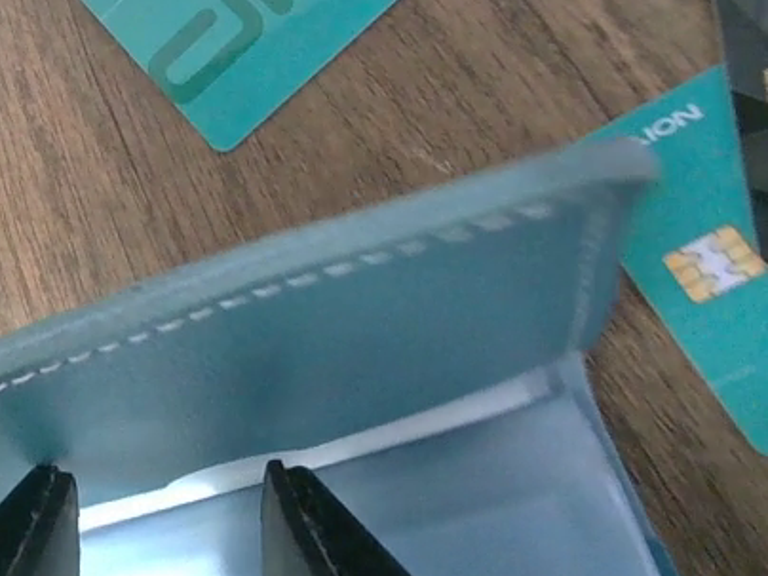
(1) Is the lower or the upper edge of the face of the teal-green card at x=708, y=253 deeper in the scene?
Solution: upper
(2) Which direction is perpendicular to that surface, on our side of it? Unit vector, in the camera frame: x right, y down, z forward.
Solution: (-0.08, -0.13, -0.99)
